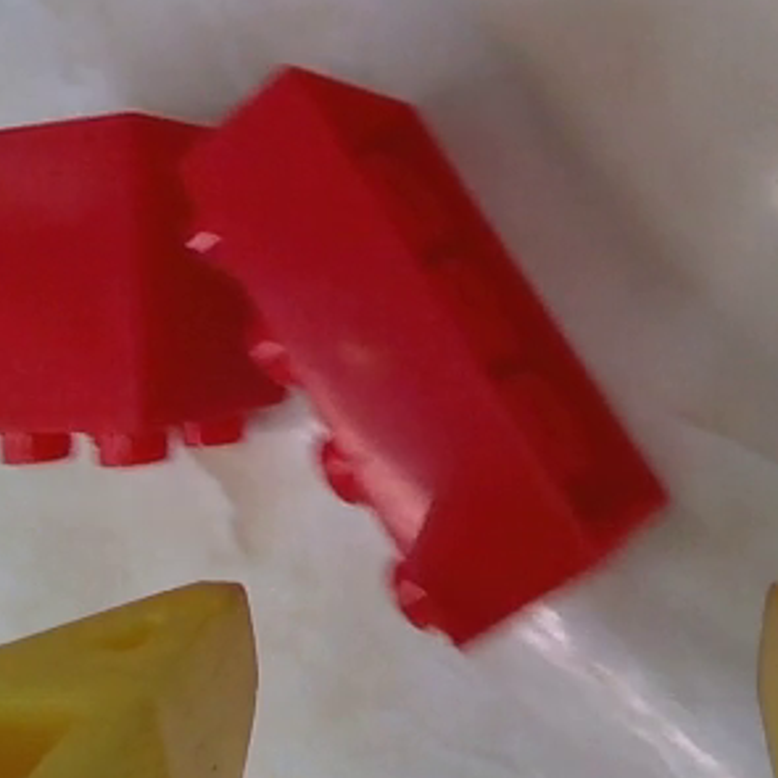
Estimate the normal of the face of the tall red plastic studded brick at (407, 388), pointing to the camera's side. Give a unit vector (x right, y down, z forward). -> [-0.47, 0.10, -0.88]
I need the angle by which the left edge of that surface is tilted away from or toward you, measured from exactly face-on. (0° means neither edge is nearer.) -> 27° away
